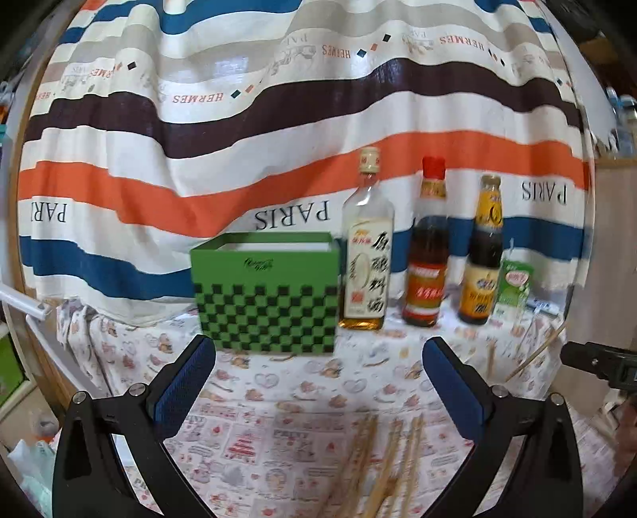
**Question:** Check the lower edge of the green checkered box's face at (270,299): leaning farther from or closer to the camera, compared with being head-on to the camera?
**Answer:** Farther.

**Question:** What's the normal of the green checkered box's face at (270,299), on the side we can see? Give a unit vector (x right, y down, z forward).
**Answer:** (0.02, 0.26, -0.96)

